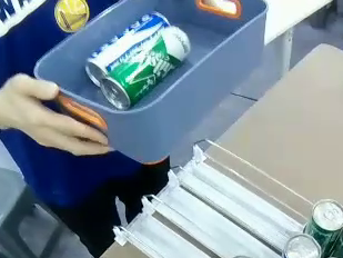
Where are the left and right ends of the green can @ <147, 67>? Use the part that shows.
<108, 101> and <186, 34>
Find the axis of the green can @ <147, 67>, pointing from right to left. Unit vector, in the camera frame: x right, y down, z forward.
(-0.64, 0.65, -0.40)
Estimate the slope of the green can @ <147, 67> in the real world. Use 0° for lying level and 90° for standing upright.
3°
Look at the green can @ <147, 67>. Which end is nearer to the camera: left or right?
Left
